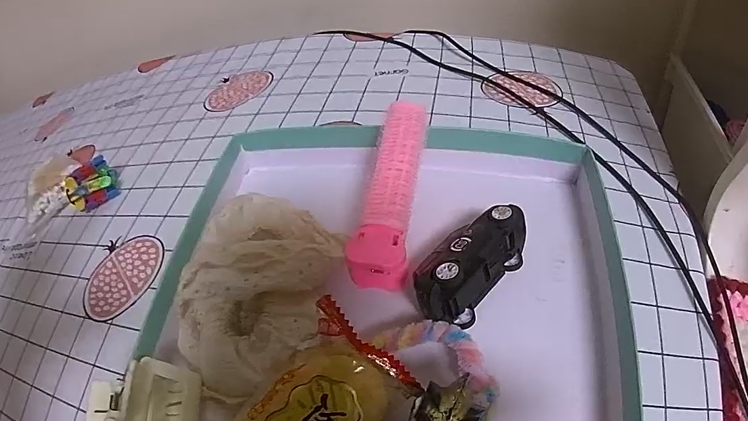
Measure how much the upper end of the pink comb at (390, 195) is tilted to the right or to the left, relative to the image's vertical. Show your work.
Ends: upper (410, 102); lower (370, 289)
Result: 12° right

